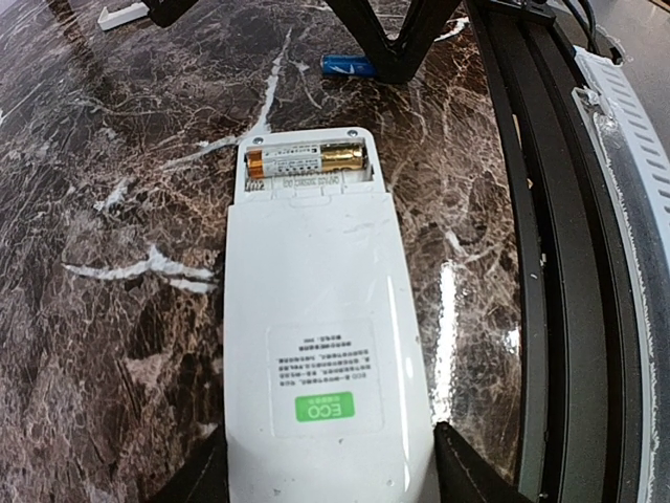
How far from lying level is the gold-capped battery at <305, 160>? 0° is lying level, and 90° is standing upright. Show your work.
Ends: right <364, 155>; left <246, 166>
Axis, left to right (right, down, forward): x=0.99, y=-0.10, z=0.07
Up: x=0.00, y=-0.45, z=-0.89
Result: 0°
